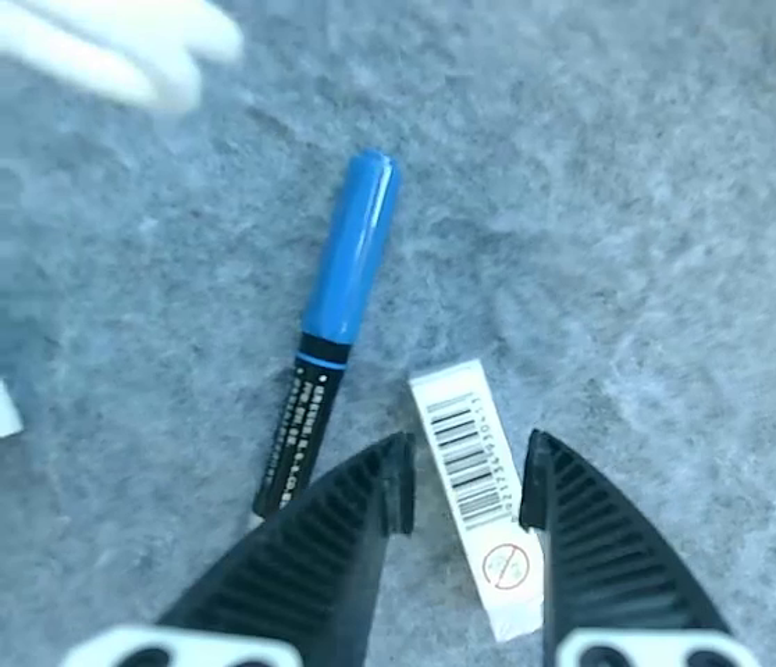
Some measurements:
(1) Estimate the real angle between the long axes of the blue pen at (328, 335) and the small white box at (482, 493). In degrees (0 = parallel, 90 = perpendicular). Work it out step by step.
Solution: Ends: upper (380, 152); lower (275, 525)
Axis, lower to upper (right, down, forward): (0.27, -0.95, -0.12)
Other ends: upper (444, 367); lower (524, 634)
Other axis, lower to upper: (-0.29, -0.96, -0.06)
Result: 33°
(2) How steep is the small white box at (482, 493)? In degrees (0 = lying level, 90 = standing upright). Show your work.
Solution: Ends: upper (444, 367); lower (524, 634)
Axis, lower to upper (right, down, forward): (-0.29, -0.96, -0.06)
Up: (-0.05, 0.09, -0.99)
Result: 1°
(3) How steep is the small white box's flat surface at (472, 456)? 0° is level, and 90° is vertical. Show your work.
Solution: Normal (right, down, forward): (-0.03, 0.02, -1.00)
Up: (-0.05, 0.09, -0.99)
Result: 4°
